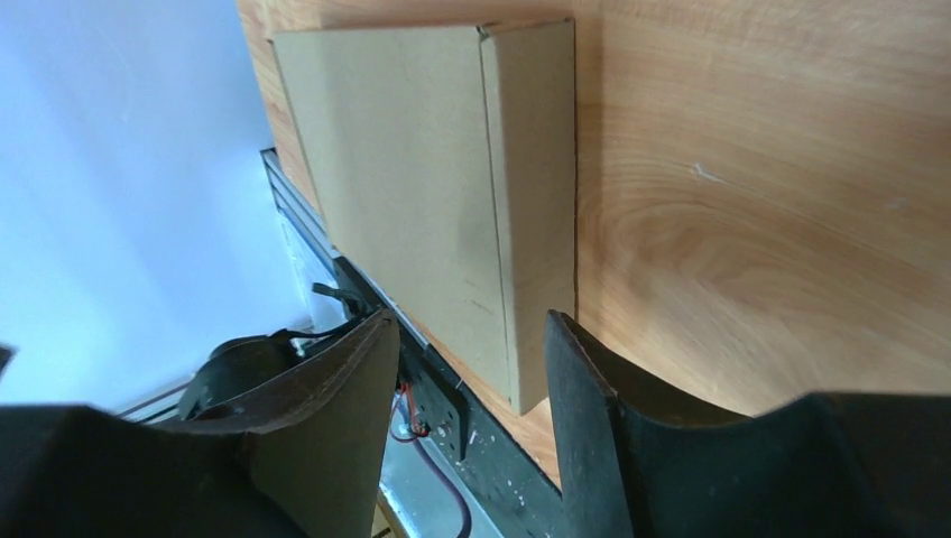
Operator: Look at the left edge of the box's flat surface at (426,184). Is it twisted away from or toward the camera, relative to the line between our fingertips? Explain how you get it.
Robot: Normal (right, down, forward): x=-0.79, y=0.39, z=-0.48
Line between the fingertips: x=1.00, y=-0.01, z=-0.01
Result: away
